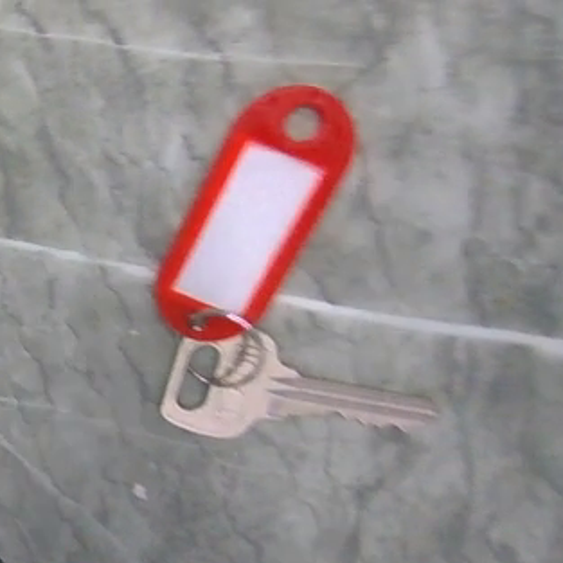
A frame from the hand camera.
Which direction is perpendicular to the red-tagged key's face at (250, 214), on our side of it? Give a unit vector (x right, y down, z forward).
(0.18, 0.18, -0.97)
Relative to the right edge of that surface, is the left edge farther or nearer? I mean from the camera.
nearer
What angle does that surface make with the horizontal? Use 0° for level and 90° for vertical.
5°
